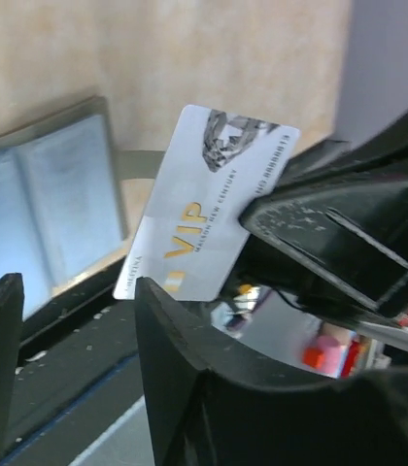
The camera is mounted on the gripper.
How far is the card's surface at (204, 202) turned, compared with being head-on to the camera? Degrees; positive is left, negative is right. -27
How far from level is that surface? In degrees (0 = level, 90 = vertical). 35°
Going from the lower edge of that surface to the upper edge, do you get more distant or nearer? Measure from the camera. Nearer
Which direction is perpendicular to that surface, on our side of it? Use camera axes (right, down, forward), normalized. (0.40, 0.53, -0.75)
